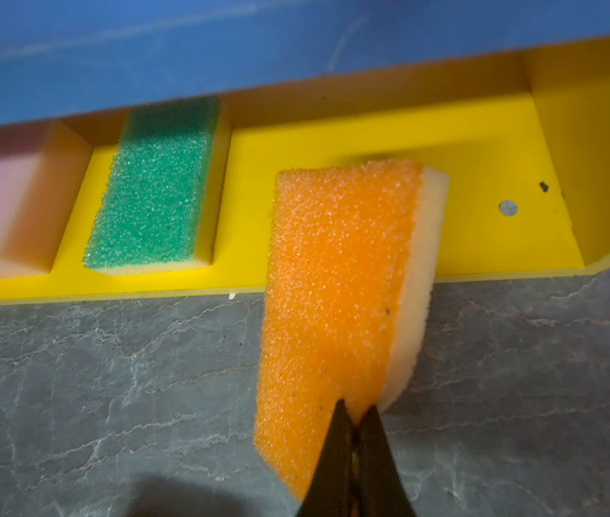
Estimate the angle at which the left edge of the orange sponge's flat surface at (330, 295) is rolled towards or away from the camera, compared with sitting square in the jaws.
Away from the camera by 44 deg.
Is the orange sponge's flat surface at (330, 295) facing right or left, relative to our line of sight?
Left.
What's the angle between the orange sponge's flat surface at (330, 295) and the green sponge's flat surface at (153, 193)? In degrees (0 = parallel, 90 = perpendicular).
38 deg.
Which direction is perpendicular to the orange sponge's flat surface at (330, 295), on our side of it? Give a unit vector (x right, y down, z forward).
(-0.79, -0.07, -0.60)
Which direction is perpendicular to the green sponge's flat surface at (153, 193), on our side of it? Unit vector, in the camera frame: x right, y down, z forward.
(-0.27, -0.33, -0.90)
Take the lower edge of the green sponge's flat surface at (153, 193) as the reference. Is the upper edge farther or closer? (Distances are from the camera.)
Farther.
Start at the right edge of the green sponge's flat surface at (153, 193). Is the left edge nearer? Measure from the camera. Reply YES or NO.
NO
